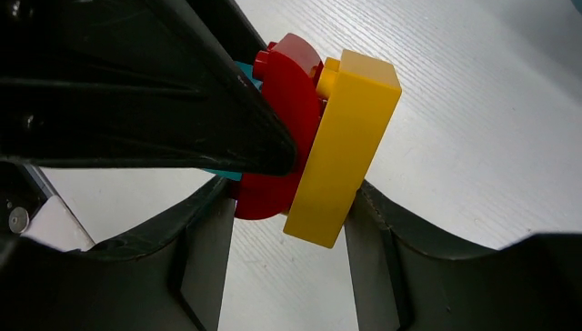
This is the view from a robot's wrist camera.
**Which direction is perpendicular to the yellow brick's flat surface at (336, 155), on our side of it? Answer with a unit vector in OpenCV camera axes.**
x=-0.13, y=0.48, z=-0.87

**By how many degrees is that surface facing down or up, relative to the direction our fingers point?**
26 degrees up

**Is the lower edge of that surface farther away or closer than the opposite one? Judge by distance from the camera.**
farther away

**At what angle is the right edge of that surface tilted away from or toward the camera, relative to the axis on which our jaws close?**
7 degrees toward the camera

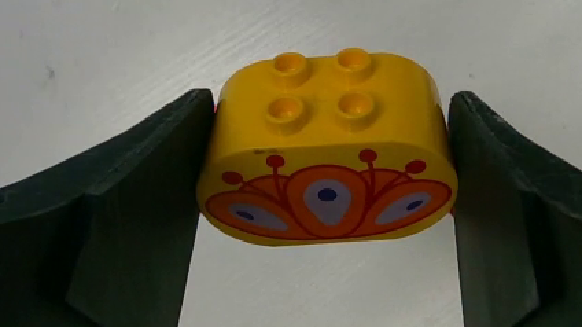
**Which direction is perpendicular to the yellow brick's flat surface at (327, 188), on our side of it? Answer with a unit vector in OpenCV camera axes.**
x=-0.06, y=0.73, z=-0.68

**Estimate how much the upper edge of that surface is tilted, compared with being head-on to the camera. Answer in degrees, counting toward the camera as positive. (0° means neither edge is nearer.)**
49

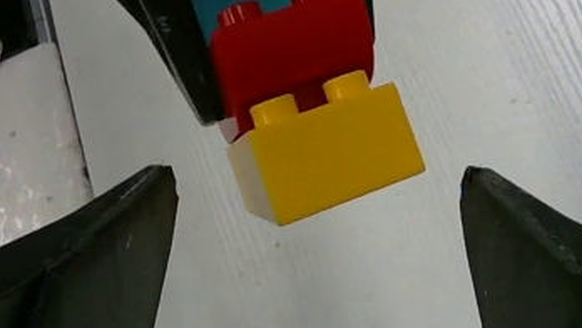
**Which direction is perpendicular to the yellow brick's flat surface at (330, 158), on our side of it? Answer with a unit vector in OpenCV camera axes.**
x=0.13, y=-0.06, z=-0.99

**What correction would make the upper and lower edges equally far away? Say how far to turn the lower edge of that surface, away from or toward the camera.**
turn it 4 degrees away from the camera

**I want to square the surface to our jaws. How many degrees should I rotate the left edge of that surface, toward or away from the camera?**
turn it 10 degrees away from the camera

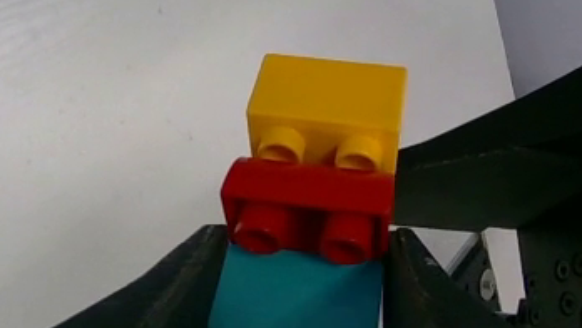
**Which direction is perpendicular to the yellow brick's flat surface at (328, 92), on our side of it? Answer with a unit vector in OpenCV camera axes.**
x=-0.04, y=-0.60, z=-0.80

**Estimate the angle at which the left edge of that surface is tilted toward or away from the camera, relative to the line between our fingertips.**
0 degrees

